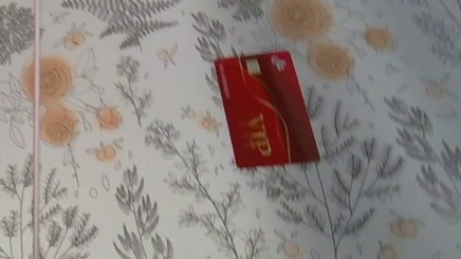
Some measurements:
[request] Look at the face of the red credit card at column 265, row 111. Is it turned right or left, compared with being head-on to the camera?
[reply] Right.
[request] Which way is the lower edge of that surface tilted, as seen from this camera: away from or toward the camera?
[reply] Toward.
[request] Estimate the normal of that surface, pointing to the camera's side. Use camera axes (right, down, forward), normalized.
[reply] x=0.21, y=-0.34, z=-0.92
